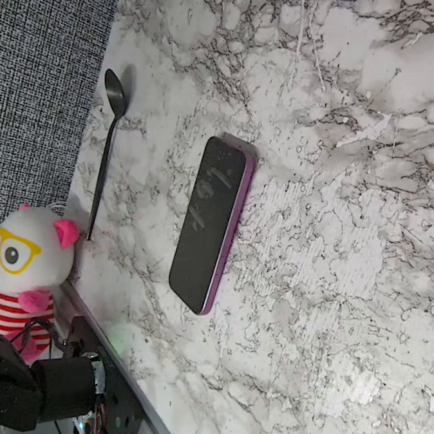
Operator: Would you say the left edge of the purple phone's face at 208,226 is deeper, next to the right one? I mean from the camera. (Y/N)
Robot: Y
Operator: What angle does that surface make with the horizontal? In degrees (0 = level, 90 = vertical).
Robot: 2°
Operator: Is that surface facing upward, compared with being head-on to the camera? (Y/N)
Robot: Y
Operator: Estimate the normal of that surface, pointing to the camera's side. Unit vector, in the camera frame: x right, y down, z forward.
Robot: (-0.82, -0.13, -0.55)
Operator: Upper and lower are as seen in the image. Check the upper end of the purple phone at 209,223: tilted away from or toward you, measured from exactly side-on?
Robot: toward
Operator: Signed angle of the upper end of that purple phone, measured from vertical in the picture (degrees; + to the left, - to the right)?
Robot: -15
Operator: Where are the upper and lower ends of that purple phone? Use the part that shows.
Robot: 232,136 and 186,311
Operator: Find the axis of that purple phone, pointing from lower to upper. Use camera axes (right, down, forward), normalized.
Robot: (0.27, -0.95, -0.17)
